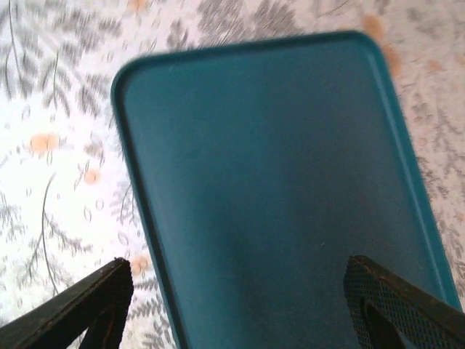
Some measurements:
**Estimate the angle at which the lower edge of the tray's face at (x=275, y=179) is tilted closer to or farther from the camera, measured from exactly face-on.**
Closer by 7 deg.

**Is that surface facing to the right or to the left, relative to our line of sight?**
Right.

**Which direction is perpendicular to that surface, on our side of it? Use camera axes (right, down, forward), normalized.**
(0.27, -0.12, -0.96)

